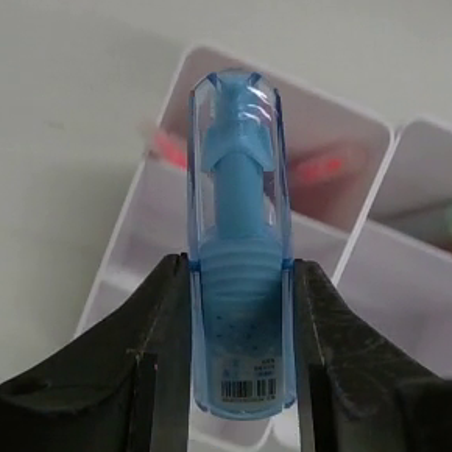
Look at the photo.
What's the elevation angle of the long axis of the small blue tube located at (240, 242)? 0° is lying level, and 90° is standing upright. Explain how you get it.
Ends: lower (253, 419); upper (228, 70)
Axis, upper to lower (right, down, forward): x=0.07, y=0.99, z=0.09
Up: x=0.17, y=-0.24, z=-0.96
Result: 18 degrees.

